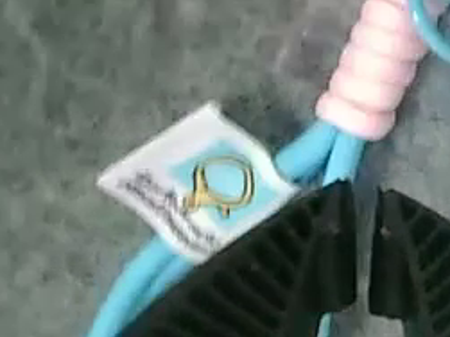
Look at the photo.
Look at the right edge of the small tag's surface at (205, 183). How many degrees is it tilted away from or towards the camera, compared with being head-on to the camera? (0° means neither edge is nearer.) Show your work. Normal (right, down, forward): x=-0.27, y=0.26, z=-0.93
Result: Towards by 18 degrees
